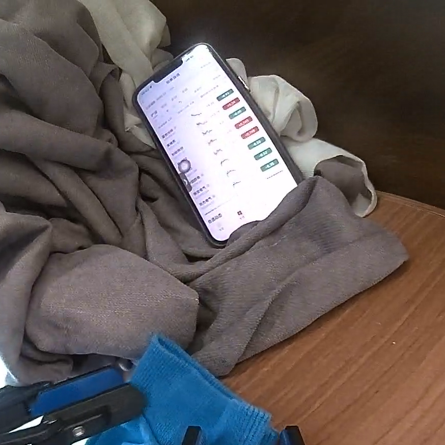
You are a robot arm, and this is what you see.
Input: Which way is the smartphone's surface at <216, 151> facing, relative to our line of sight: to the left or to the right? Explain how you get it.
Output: Normal (right, down, forward): (-0.37, 0.04, -0.93)
Result: left
